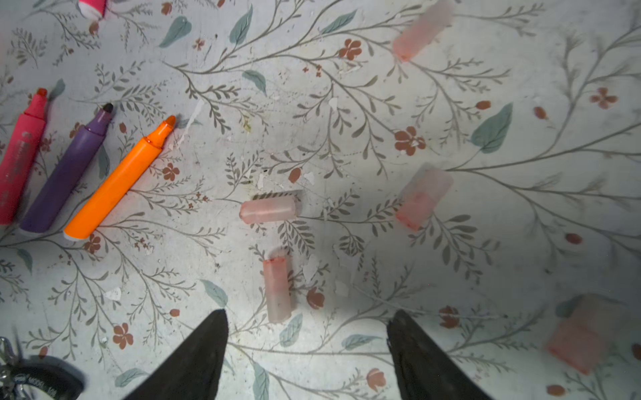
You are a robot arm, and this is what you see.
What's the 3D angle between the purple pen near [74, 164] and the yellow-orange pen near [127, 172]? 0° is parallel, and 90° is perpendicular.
11 deg
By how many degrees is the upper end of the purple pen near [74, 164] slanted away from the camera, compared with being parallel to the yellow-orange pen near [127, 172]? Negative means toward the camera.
8
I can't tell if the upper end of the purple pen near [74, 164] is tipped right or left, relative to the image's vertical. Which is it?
right
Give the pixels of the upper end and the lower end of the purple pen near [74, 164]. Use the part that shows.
[110, 103] and [32, 233]
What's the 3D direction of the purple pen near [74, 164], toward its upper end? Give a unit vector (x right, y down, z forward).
x=0.56, y=-0.83, z=0.00
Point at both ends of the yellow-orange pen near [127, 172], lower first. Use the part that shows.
[70, 239] and [175, 117]
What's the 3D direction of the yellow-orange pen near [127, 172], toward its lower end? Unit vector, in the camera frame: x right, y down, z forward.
x=-0.70, y=0.71, z=0.02
